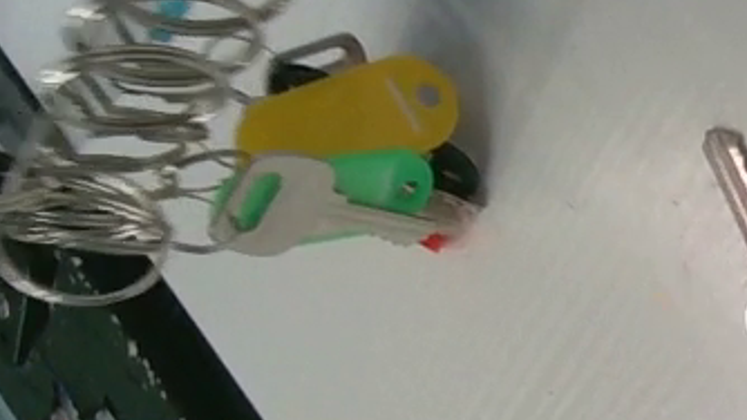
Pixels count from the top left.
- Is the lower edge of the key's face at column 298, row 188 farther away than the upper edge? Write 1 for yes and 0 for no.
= 1
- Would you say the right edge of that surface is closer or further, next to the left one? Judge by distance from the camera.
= Further.
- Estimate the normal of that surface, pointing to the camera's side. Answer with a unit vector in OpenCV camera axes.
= (0.51, 0.57, -0.65)
